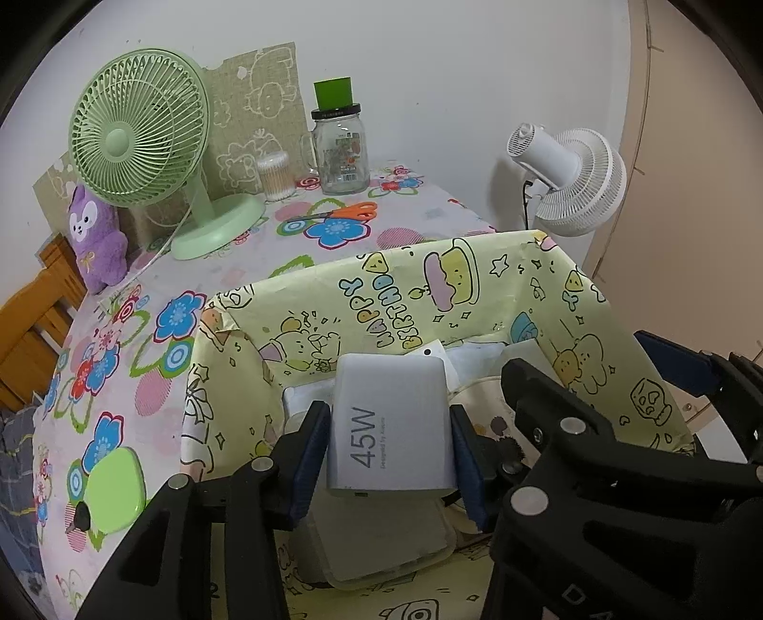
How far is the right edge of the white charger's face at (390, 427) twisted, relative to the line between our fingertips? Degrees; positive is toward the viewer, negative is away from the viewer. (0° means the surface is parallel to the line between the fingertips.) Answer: 0
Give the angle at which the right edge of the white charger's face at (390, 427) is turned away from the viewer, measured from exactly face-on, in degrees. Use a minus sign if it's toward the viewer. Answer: 2
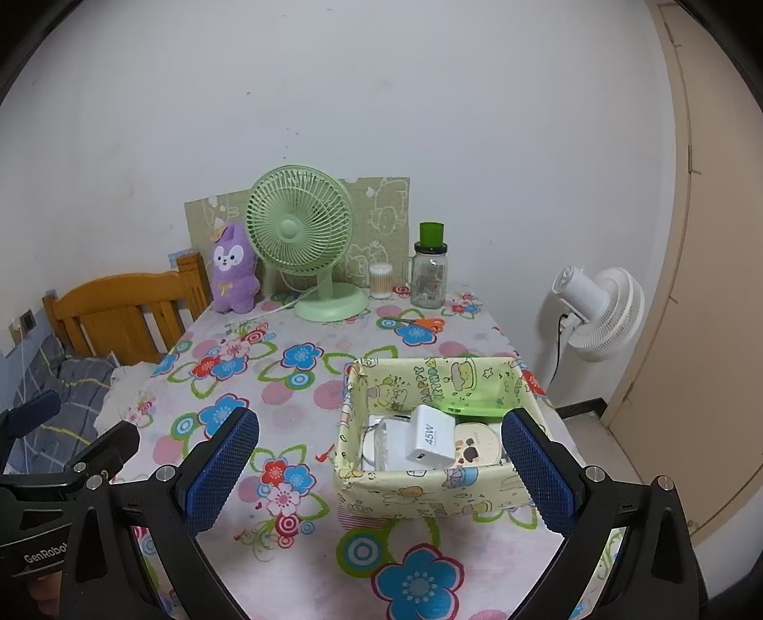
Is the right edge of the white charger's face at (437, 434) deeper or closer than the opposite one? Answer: Deeper
